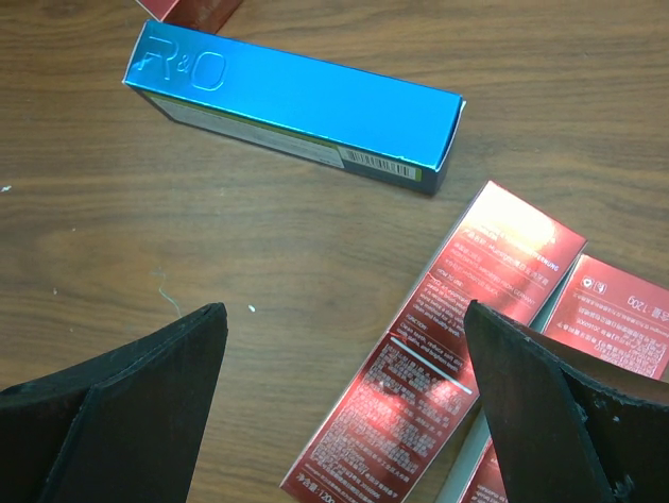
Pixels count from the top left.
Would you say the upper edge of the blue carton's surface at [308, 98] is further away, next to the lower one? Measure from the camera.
yes
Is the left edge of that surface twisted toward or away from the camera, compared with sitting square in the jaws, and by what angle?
10 degrees away
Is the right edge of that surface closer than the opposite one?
yes
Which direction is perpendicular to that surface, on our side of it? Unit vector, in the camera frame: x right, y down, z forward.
(-0.20, -0.08, -0.98)
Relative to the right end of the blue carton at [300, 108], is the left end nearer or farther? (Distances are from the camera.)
farther
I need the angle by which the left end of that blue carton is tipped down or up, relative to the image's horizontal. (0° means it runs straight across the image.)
15 degrees up
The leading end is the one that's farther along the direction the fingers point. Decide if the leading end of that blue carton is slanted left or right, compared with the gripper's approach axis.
left
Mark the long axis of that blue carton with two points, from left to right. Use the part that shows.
[125, 62] and [453, 148]
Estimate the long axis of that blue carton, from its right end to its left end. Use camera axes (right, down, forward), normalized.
(-0.93, -0.30, 0.22)
